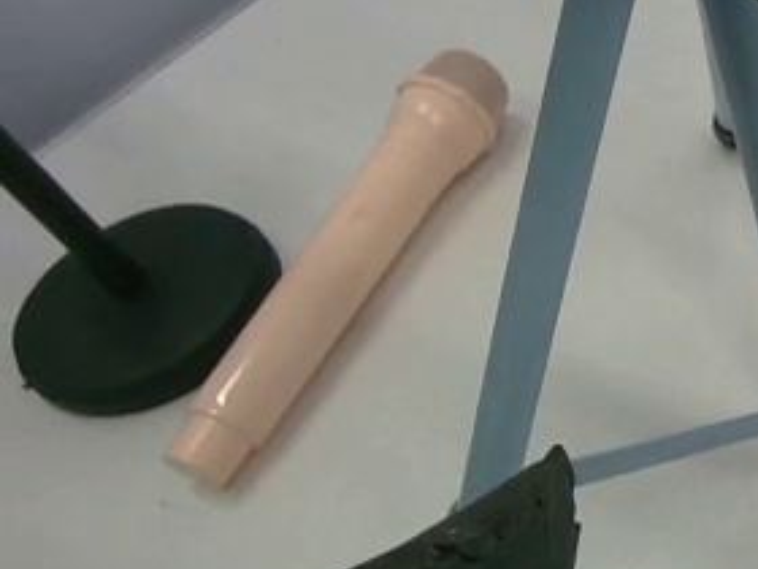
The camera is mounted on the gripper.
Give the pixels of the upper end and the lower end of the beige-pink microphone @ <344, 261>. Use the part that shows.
<485, 60> and <192, 479>
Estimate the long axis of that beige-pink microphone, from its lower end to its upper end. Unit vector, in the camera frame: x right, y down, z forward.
[0.50, -0.80, 0.34]
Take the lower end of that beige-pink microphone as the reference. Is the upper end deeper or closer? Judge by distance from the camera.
deeper
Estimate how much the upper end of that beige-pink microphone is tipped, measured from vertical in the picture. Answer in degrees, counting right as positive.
35
